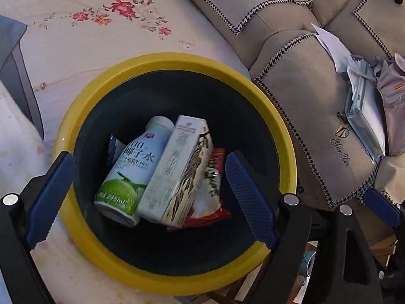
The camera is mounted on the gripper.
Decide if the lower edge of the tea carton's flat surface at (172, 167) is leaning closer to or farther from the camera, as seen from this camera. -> Closer
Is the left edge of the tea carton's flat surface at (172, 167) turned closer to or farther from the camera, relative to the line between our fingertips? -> Farther
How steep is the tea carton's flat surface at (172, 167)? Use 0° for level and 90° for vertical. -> 34 degrees
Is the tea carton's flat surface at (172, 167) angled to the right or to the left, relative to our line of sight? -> Left
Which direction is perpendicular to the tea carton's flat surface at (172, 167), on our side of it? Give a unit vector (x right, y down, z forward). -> x=-0.23, y=-0.42, z=-0.88
